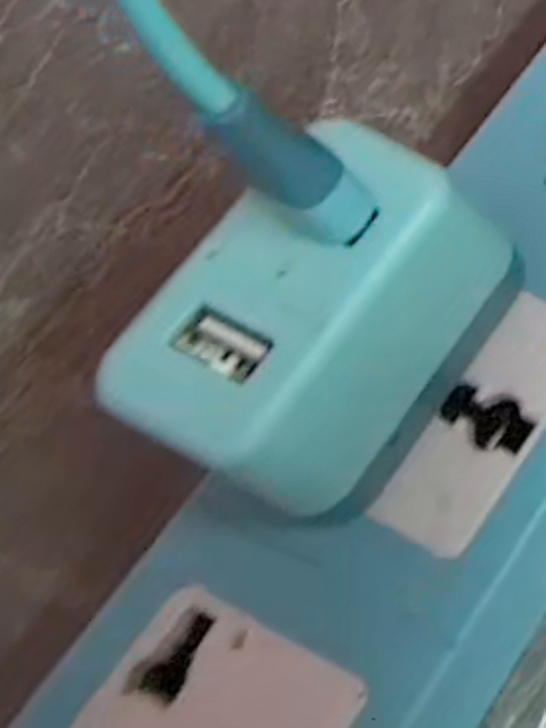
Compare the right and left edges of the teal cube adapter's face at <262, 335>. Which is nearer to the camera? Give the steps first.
Normal (right, down, forward): x=-0.36, y=-0.20, z=-0.91
Result: The right edge.
